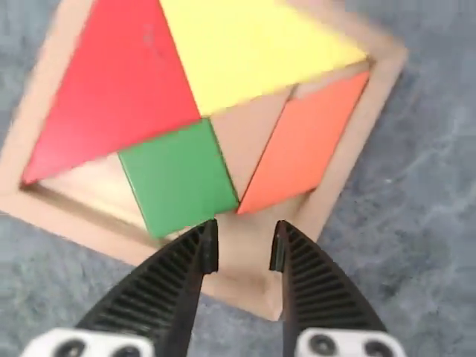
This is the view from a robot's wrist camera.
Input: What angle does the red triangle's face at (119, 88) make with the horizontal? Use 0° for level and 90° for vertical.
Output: 1°
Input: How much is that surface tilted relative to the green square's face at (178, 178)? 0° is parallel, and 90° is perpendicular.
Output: 1°
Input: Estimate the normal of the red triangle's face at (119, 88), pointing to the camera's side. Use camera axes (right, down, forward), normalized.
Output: x=0.11, y=0.12, z=-0.99
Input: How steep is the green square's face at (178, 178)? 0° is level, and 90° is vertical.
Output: 0°
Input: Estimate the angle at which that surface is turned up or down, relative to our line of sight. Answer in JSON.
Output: {"direction": "down", "degrees": 6}
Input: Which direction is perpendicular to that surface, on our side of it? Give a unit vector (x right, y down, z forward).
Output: x=0.10, y=0.11, z=-0.99
